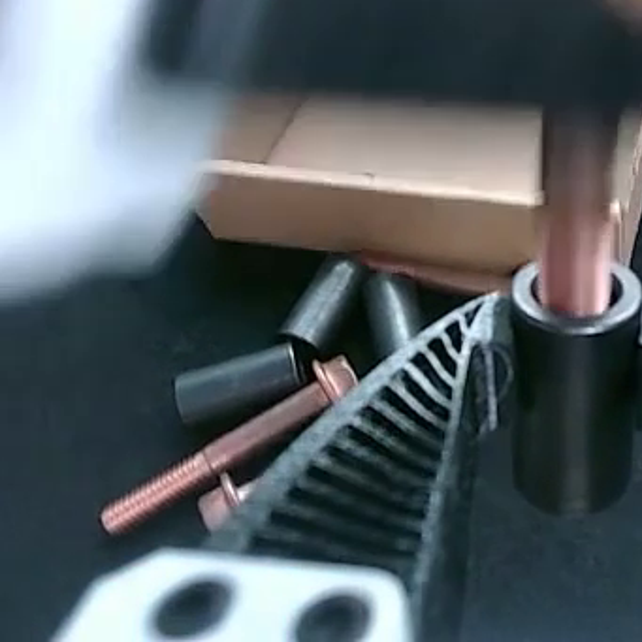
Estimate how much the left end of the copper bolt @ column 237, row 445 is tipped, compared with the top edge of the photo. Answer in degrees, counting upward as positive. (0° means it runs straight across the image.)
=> -32
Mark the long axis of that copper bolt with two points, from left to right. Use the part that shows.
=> column 104, row 528 and column 354, row 372
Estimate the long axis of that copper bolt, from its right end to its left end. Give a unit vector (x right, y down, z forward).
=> [-0.86, 0.51, 0.04]
